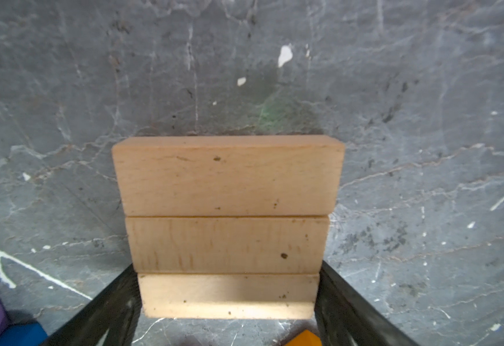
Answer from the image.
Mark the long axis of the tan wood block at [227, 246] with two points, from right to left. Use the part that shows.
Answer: [333, 246] and [121, 246]
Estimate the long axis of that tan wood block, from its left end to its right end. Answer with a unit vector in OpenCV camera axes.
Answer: [0.99, -0.01, 0.12]
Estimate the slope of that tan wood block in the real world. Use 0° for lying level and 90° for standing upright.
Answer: 0 degrees
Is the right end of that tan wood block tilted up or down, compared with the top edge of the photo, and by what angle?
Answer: 0 degrees
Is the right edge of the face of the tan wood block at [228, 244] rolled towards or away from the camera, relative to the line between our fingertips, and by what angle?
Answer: towards by 1 degree
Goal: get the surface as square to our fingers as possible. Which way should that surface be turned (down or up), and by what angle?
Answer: turn it down by 6 degrees
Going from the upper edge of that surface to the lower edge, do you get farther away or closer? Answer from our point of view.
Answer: farther away
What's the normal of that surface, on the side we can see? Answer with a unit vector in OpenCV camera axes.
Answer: [0.11, 0.39, -0.92]
